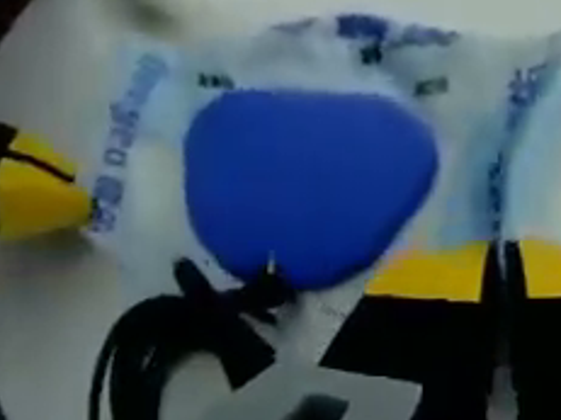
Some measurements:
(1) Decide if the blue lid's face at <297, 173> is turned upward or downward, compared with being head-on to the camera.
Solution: up
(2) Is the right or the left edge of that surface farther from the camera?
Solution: left
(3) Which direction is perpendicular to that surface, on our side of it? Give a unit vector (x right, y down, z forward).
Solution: (-0.55, -0.35, -0.76)
